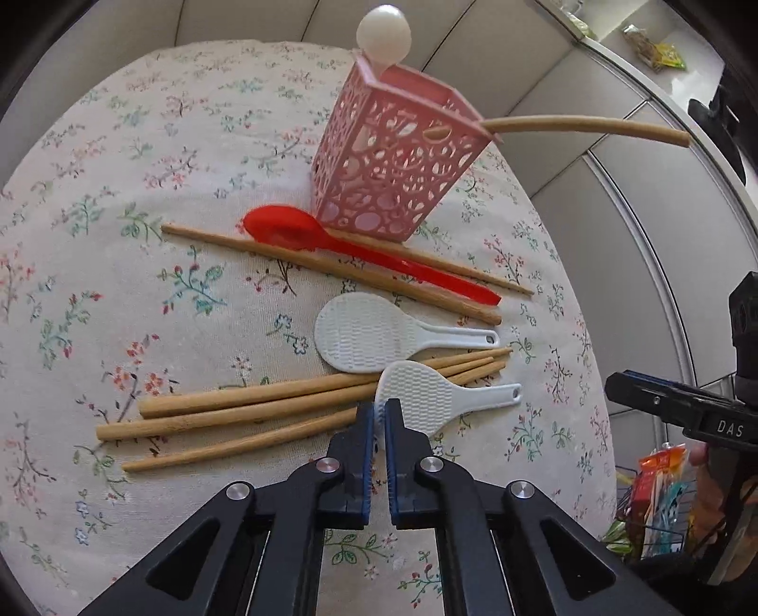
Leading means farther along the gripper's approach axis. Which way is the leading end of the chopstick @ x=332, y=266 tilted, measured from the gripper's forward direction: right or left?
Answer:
right
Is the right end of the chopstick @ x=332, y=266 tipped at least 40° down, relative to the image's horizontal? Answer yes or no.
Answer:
no
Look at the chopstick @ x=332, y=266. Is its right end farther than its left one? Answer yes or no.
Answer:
yes
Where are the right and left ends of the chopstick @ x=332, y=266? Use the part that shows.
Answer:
x=502, y=319 and x=160, y=227
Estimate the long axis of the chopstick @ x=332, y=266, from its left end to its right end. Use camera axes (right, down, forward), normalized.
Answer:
(0.91, 0.24, 0.34)
